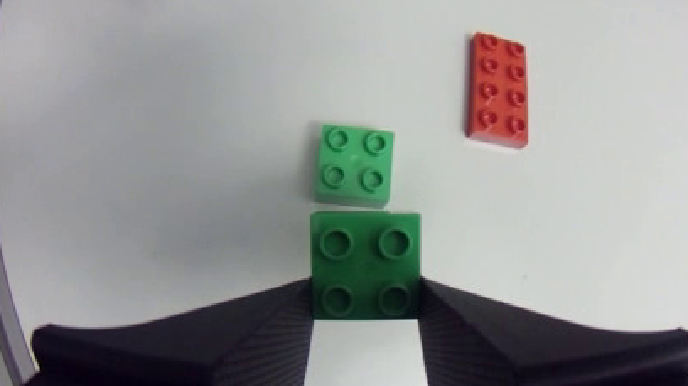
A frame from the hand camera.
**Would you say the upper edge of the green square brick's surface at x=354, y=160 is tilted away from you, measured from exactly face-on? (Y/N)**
Y

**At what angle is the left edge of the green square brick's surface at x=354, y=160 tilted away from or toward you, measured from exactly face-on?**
toward by 3°

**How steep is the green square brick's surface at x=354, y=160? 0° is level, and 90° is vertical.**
5°

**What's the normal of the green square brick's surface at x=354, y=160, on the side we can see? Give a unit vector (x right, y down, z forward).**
x=0.02, y=-0.13, z=-0.99

